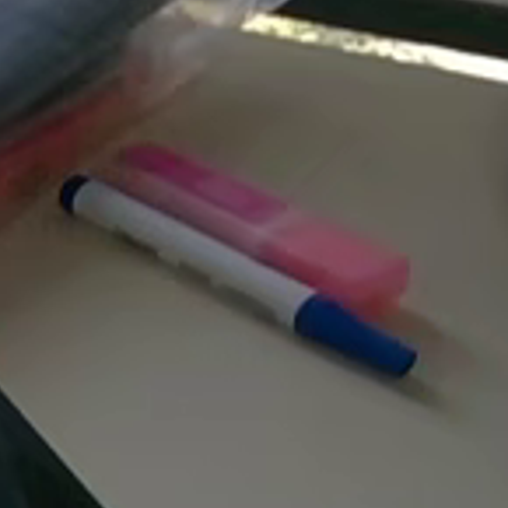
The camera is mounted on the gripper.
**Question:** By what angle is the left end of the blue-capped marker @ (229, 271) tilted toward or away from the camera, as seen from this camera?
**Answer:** Away from the camera by 29°

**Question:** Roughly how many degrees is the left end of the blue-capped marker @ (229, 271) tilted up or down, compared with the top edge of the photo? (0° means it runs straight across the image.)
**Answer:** Up by 28°

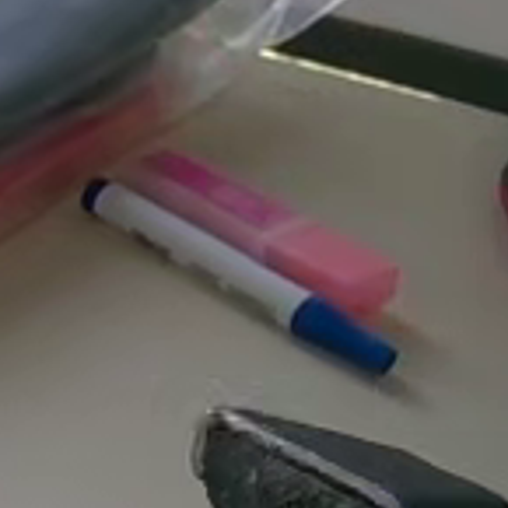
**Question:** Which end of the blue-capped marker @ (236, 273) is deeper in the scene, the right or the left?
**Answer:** The left end

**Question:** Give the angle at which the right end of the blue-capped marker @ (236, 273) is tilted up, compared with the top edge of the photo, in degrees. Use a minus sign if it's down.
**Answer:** -31

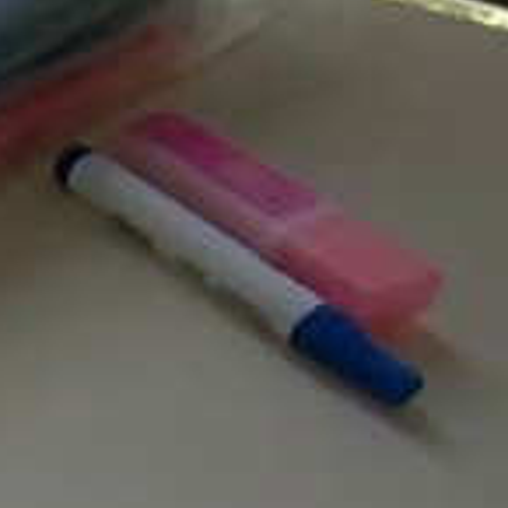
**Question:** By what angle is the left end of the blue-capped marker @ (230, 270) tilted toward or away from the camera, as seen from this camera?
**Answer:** Away from the camera by 30°

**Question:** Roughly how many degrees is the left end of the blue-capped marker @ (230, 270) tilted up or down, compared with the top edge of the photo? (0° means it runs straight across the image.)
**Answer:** Up by 35°

